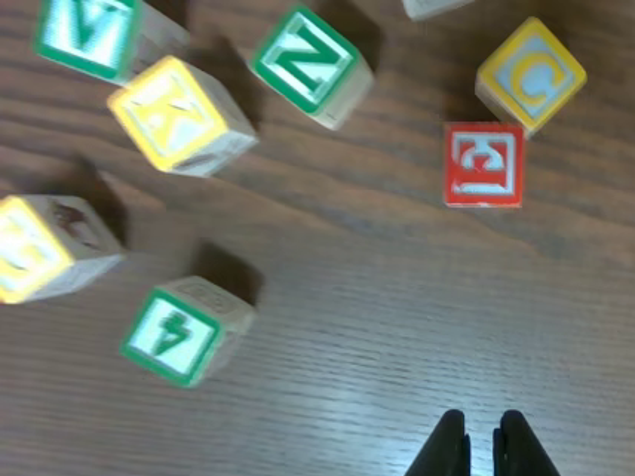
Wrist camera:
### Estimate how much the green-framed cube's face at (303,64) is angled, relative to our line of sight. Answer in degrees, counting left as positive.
16

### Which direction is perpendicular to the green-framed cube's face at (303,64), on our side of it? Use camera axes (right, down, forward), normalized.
(-0.26, 0.06, -0.96)

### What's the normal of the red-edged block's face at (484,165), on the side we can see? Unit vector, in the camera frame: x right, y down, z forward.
(-0.27, 0.05, -0.96)

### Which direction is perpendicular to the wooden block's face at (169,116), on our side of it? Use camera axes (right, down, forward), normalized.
(-0.25, 0.07, -0.96)

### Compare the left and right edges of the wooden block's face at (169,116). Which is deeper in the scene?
Left

